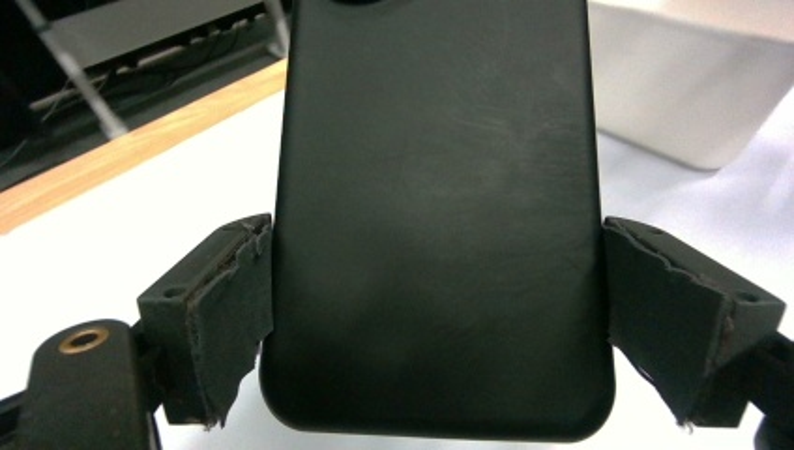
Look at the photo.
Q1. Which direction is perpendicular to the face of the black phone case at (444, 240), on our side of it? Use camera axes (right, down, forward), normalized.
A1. x=-0.05, y=-0.17, z=-0.98

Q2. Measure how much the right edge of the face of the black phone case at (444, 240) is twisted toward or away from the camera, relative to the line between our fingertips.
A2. toward by 3 degrees

